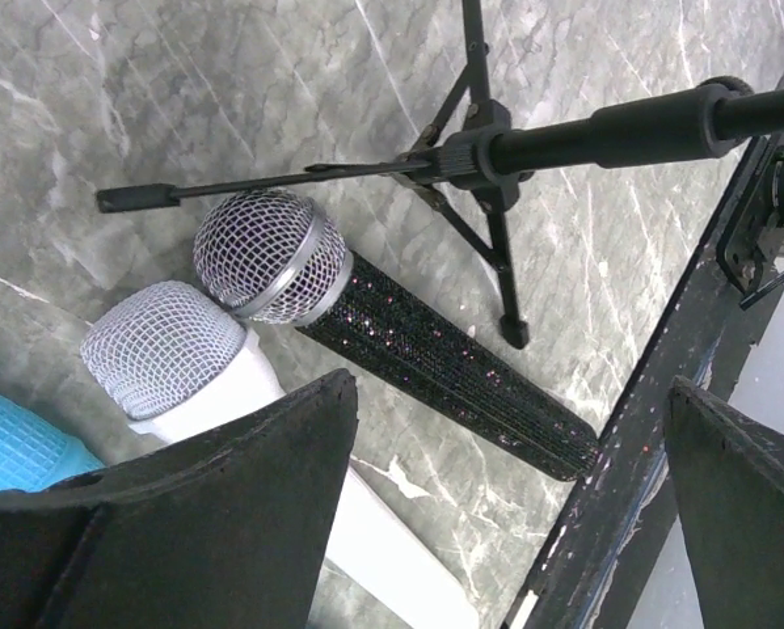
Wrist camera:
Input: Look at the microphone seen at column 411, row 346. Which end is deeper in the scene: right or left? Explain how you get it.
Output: Ends: right column 592, row 464; left column 209, row 214
Axis, left to right (right, down, forward): x=0.70, y=0.49, z=0.52
Result: right
